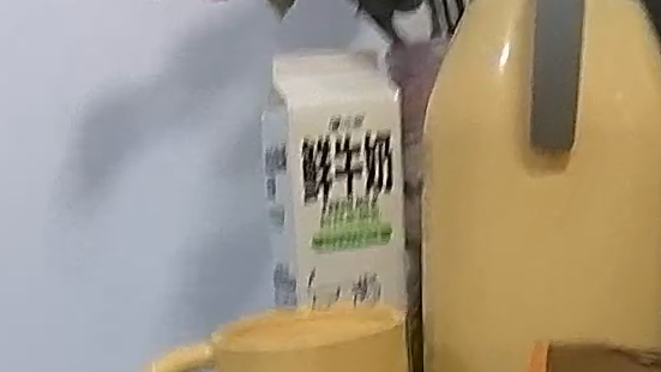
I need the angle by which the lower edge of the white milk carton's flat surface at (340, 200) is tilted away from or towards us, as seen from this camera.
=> Towards by 1°.
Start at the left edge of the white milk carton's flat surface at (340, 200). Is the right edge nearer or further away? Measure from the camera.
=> Further away.
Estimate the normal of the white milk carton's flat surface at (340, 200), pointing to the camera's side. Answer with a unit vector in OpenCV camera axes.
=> (0.23, -0.03, -0.97)
